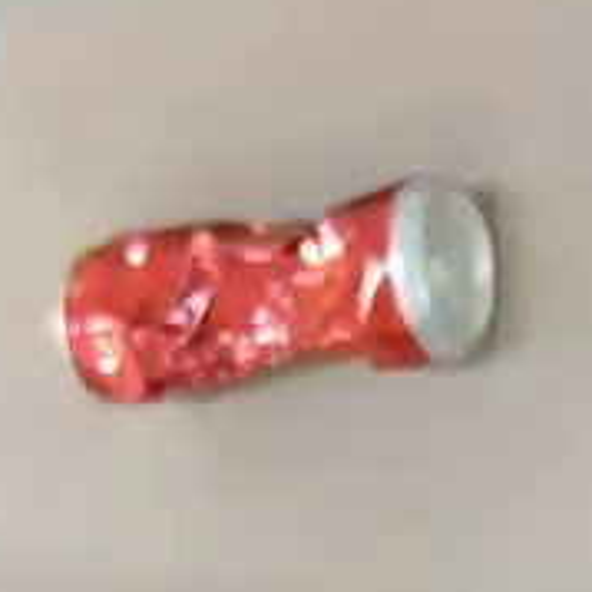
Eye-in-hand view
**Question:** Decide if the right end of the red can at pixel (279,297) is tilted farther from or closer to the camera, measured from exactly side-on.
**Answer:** Closer

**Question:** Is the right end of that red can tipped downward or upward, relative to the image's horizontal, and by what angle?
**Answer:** 8 degrees up

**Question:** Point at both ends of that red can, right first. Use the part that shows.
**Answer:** (493,271) and (65,331)

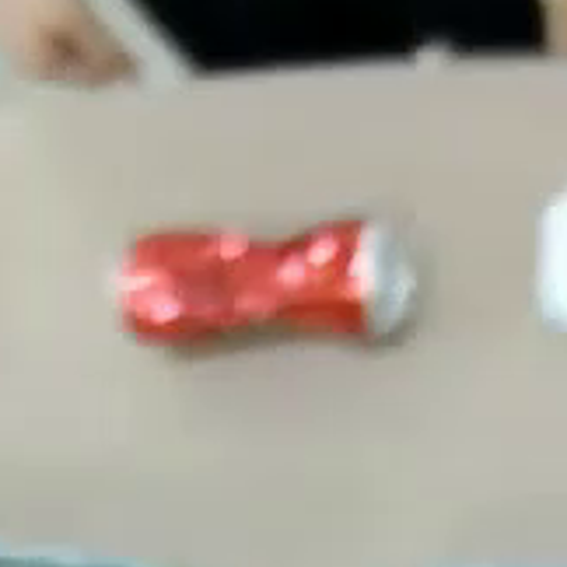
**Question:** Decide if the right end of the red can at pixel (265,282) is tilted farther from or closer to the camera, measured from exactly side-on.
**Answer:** Closer

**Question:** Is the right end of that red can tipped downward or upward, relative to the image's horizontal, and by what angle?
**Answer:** 1 degree up

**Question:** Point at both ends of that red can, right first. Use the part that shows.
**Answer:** (414,280) and (117,287)

